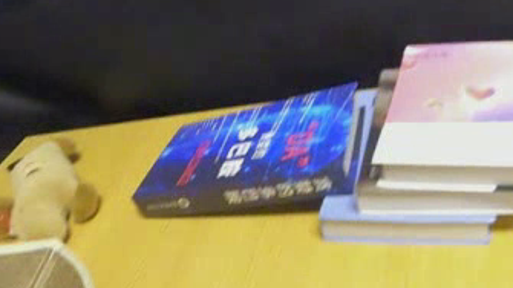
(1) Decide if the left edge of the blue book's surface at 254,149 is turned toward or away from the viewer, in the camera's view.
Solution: Away from the viewer.
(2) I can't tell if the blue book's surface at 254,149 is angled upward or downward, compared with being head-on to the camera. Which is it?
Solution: Upward.
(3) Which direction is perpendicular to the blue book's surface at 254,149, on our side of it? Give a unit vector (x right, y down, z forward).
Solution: x=-0.40, y=-0.79, z=-0.47
